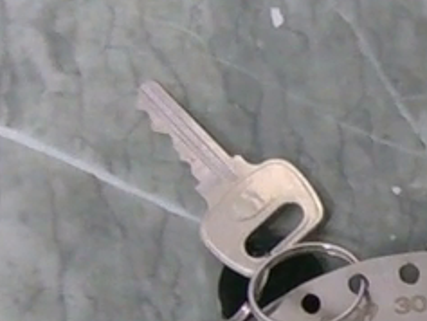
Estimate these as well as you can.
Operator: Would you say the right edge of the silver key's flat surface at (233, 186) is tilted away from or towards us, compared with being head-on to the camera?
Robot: towards
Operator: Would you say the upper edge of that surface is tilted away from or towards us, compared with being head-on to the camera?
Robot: away
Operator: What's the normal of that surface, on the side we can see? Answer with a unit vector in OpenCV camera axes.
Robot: (-0.54, -0.15, -0.83)
